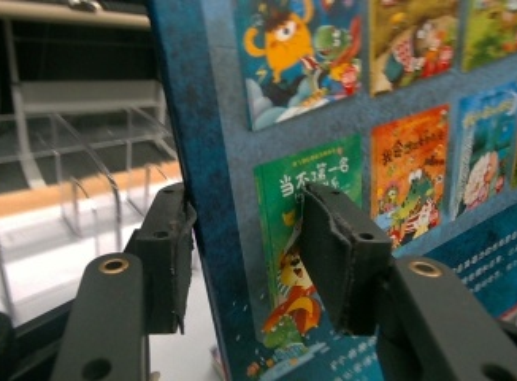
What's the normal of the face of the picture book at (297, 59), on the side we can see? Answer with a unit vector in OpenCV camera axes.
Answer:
x=0.50, y=0.25, z=-0.83
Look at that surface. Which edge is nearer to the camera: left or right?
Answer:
The left edge
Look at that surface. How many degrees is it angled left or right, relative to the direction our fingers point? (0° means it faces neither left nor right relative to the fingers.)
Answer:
Right by 23°
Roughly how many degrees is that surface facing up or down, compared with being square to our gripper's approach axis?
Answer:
Up by 2°
